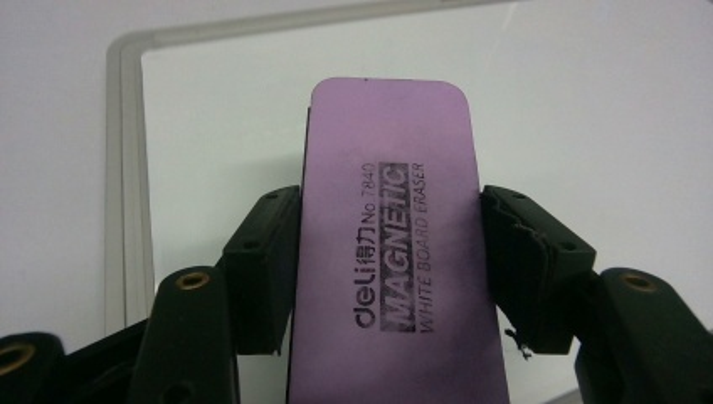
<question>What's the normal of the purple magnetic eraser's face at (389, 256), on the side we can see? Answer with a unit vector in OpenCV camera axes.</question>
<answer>(0.04, -0.42, -0.91)</answer>
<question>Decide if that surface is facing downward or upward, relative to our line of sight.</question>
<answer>Up</answer>
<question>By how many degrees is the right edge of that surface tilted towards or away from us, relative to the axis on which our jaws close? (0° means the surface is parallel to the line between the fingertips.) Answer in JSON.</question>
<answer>{"direction": "away", "degrees": 2}</answer>
